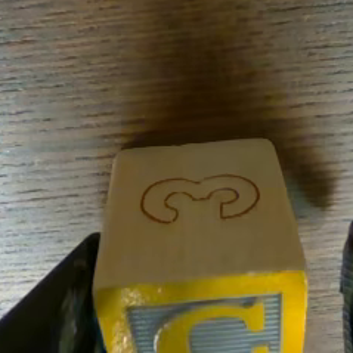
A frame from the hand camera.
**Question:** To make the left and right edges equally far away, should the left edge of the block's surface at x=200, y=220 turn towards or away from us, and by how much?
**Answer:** Turn it towards us by 5°.

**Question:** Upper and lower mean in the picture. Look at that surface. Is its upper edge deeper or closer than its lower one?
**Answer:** Deeper.

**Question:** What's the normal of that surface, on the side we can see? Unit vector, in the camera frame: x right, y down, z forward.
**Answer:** [-0.10, -0.66, -0.74]

